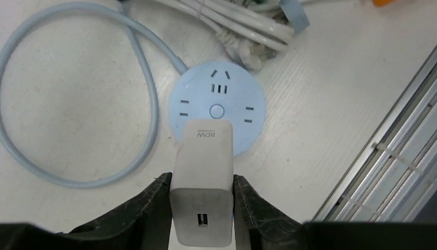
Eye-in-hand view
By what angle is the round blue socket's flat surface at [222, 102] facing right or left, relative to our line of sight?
5 degrees right
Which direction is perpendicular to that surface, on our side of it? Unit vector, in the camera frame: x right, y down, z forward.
[0.07, 0.09, -0.99]
